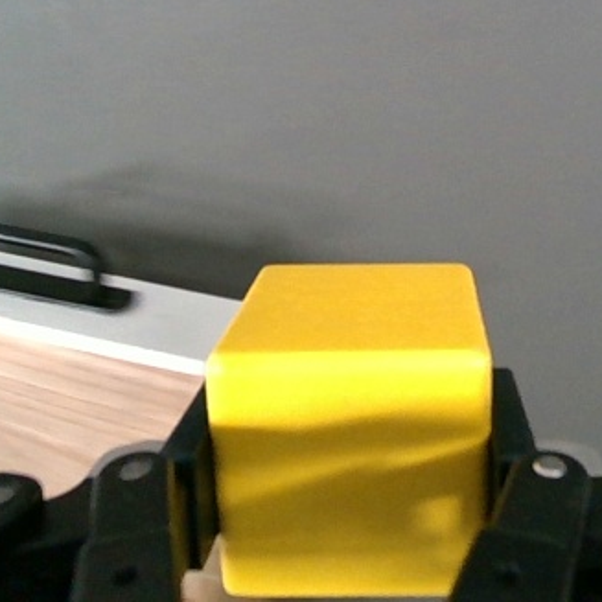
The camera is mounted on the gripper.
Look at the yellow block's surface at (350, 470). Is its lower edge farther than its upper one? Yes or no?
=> Yes
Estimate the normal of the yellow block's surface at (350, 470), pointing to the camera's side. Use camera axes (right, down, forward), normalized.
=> (-0.12, 0.35, -0.93)
